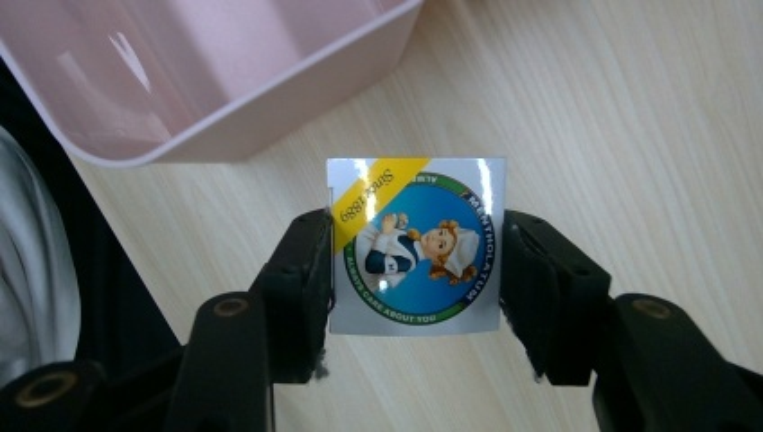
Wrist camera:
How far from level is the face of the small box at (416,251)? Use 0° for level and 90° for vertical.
5°

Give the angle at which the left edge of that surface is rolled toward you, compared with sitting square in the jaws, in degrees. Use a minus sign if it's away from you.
-2

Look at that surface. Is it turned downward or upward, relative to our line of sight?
downward

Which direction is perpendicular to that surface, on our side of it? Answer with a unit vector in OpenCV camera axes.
(-0.02, 0.08, -1.00)

